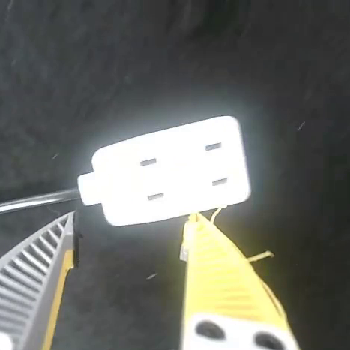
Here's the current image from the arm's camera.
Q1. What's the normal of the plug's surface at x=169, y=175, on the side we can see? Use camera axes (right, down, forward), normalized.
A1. (0.11, 0.13, -0.99)

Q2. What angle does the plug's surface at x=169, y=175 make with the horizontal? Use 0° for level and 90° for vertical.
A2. 3 degrees

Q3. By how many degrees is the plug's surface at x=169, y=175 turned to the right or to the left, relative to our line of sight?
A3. to the right by 5 degrees

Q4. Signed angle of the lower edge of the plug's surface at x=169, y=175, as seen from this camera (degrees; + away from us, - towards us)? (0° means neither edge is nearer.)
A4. 8

